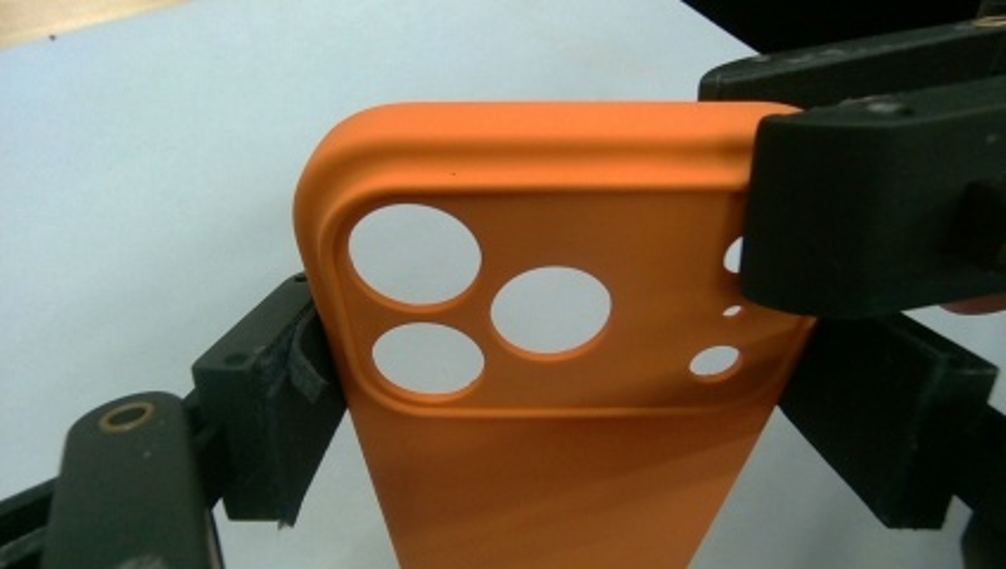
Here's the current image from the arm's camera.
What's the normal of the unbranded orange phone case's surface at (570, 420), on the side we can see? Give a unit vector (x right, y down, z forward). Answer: x=-0.01, y=0.60, z=-0.80
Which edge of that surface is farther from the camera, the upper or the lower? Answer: lower
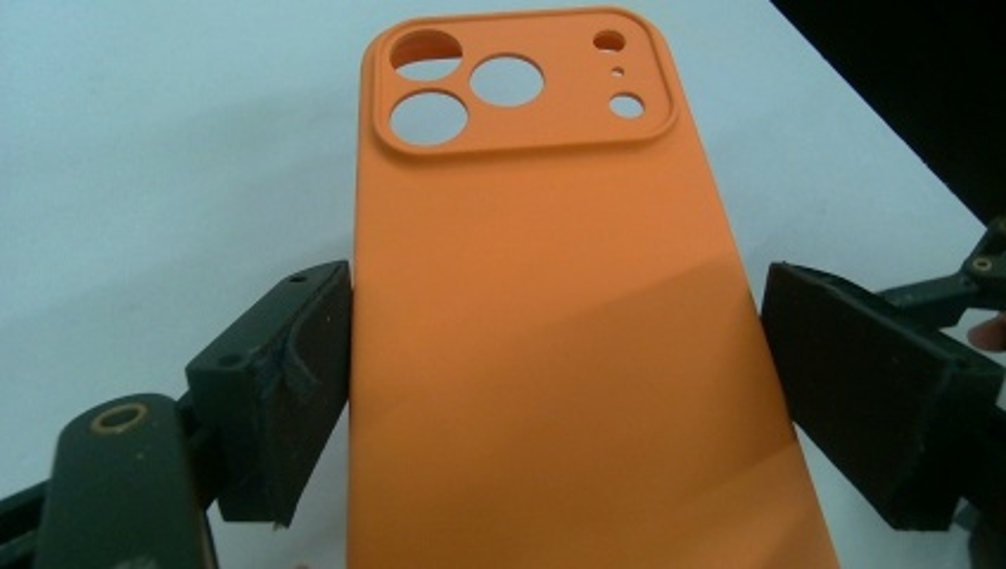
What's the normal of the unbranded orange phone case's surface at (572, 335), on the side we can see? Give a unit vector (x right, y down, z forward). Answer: x=0.00, y=-0.39, z=-0.92
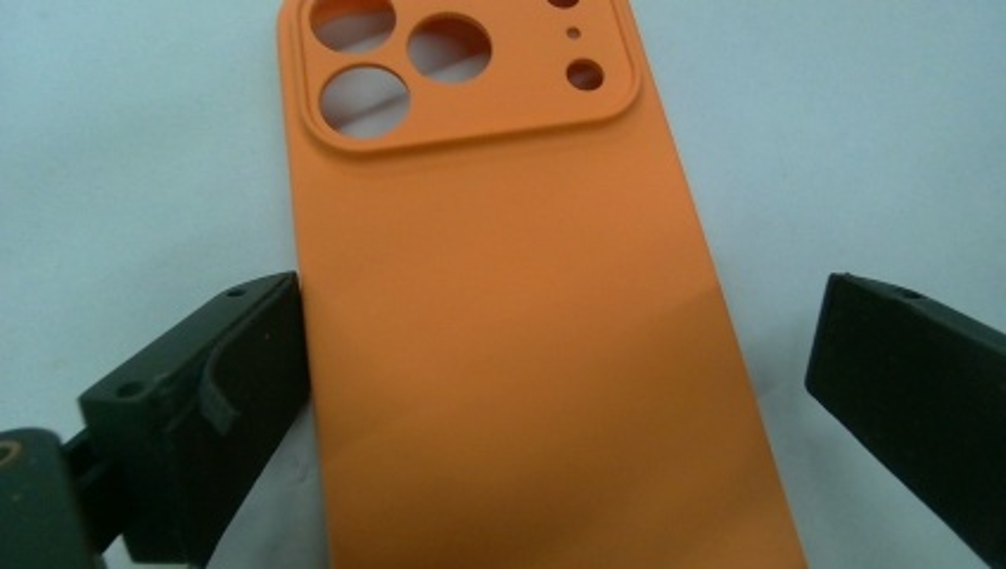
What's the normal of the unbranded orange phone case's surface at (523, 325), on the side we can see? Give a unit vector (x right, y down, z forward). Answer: x=0.05, y=-0.25, z=-0.97
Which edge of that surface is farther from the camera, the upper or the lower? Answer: upper
